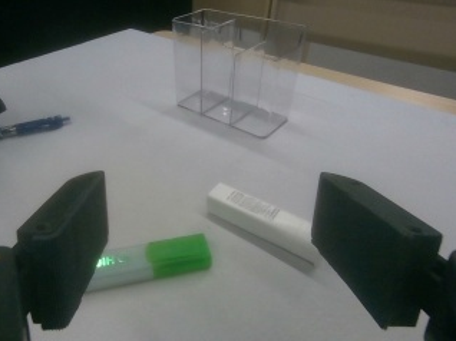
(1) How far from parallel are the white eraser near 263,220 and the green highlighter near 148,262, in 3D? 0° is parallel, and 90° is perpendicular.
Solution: 53 deg
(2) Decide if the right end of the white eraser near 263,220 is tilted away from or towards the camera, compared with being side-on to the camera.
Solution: towards
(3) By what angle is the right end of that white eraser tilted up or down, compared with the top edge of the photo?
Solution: 26 deg down
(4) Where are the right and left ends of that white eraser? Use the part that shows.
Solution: 324,250 and 209,193
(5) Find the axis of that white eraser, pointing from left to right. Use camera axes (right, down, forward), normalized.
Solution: x=0.83, y=0.36, z=-0.42
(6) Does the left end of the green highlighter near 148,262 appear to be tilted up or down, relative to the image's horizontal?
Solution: down
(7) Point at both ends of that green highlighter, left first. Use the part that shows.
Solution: 84,274 and 209,250
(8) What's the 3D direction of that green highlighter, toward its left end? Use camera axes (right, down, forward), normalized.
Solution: x=-0.94, y=0.14, z=-0.31
